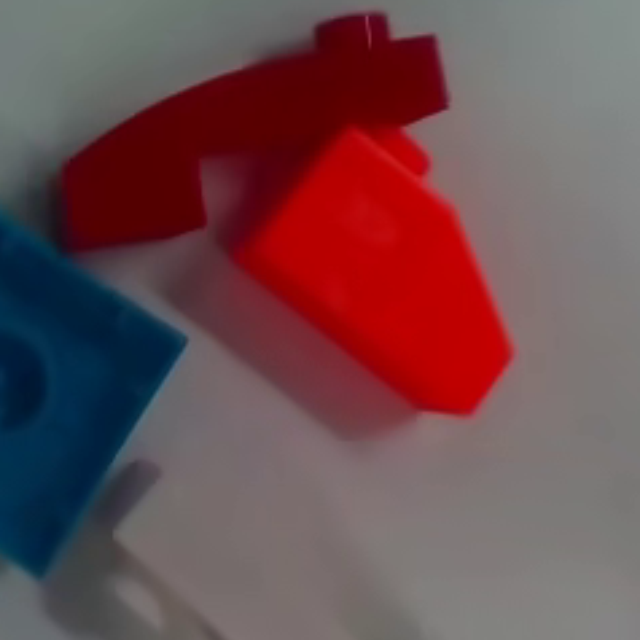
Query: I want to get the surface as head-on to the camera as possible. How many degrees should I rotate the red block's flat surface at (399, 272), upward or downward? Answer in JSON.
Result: {"turn": "none", "degrees": 0}
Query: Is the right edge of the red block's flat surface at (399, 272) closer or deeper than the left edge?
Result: deeper
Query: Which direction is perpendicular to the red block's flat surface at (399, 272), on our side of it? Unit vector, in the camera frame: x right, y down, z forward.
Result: [0.25, 0.03, -0.97]
